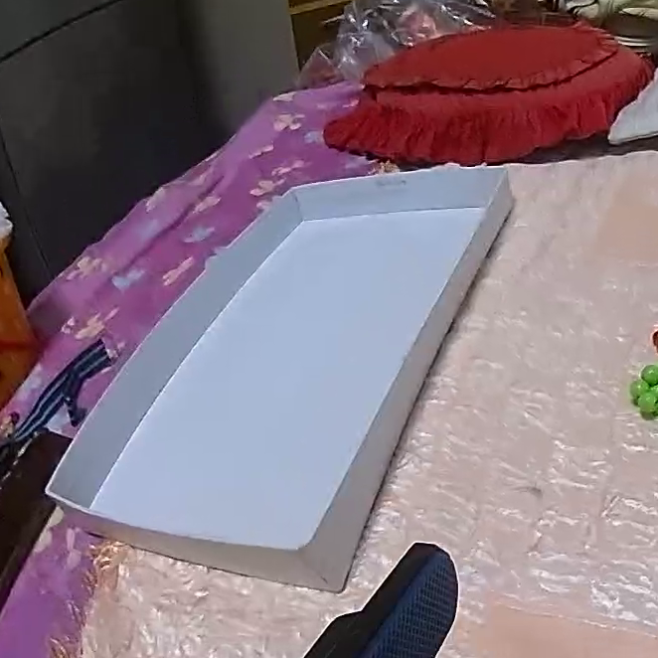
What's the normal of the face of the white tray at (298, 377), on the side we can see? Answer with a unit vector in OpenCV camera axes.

x=-0.34, y=-0.78, z=-0.53

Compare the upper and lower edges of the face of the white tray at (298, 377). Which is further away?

upper

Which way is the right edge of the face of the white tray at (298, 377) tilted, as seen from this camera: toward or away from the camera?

toward

